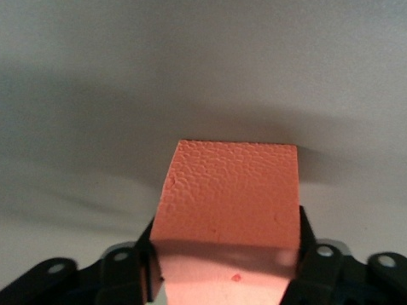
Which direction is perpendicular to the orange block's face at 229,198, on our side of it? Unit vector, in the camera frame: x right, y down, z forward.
[-0.07, -0.72, -0.69]

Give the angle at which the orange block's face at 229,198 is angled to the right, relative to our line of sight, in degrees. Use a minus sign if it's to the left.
-2

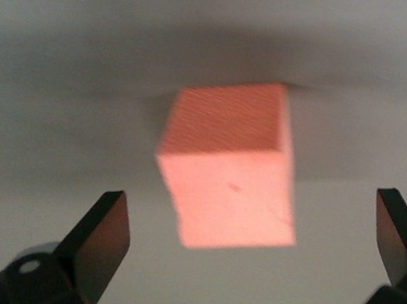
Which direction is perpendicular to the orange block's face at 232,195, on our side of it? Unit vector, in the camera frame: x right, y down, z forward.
[-0.20, 0.61, -0.77]

